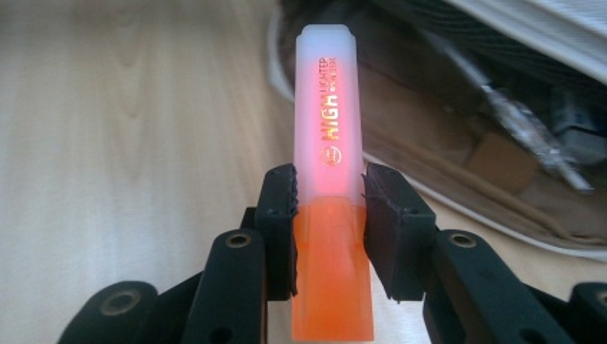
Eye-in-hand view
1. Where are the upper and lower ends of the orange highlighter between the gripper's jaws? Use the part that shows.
(329, 24) and (330, 341)
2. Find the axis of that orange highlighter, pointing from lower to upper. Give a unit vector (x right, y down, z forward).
[0.03, -0.91, 0.41]
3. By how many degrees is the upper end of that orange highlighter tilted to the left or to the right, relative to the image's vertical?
0 degrees
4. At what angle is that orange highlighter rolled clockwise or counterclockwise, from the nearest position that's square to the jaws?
2 degrees clockwise
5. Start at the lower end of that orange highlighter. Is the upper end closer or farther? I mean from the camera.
farther
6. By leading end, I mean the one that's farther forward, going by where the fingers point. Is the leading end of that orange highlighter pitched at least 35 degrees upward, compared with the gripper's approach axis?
yes
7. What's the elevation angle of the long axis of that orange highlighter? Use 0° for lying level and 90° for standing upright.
0 degrees
